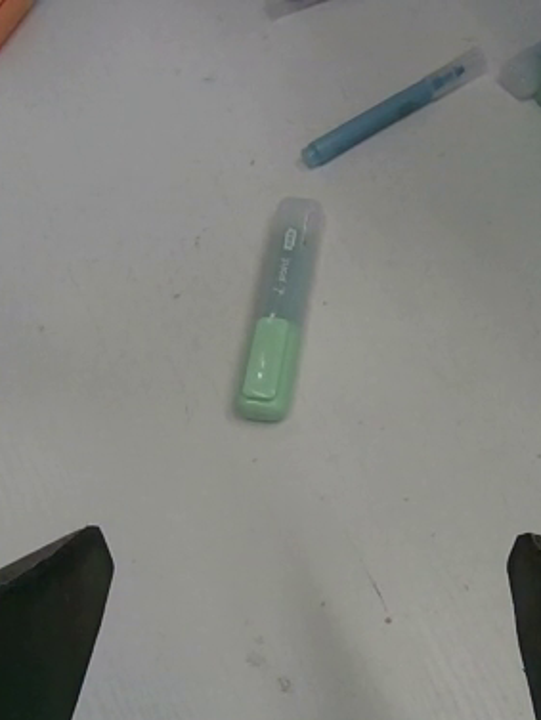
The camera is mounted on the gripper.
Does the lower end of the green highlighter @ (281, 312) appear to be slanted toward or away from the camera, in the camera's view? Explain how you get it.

Ends: lower (262, 421); upper (301, 198)
Axis, upper to lower (right, down, forward): (-0.15, 0.82, -0.55)
Result: toward

